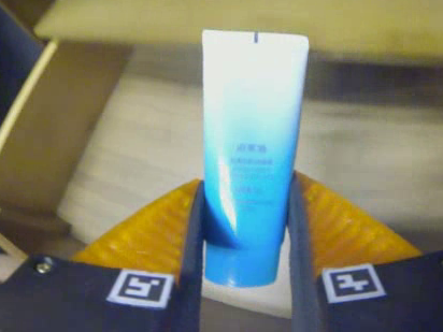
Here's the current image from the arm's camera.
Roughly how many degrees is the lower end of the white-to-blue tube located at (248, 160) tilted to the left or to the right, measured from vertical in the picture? 4 degrees left
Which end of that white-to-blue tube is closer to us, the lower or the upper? upper
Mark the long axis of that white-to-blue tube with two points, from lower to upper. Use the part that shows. (238, 286) and (256, 31)
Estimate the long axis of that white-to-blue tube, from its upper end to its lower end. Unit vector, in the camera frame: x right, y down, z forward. x=-0.04, y=0.92, z=0.38
